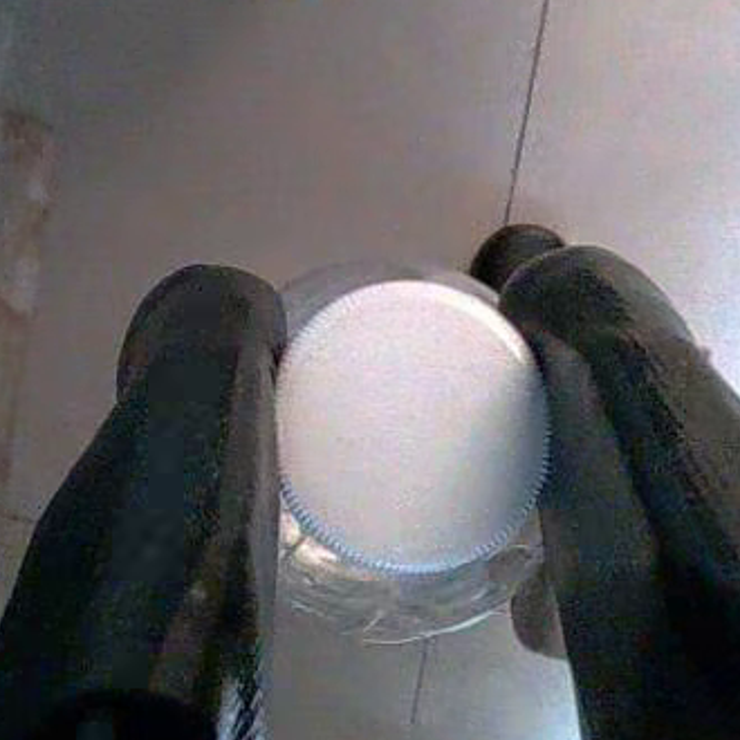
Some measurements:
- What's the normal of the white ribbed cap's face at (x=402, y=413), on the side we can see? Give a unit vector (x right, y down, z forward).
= x=-0.16, y=0.14, z=-0.98
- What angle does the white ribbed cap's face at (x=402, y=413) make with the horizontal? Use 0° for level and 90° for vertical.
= 11 degrees
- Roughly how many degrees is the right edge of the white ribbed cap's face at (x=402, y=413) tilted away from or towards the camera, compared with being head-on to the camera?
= 7 degrees towards the camera
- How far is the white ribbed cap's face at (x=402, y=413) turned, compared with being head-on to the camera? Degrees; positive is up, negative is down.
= -11
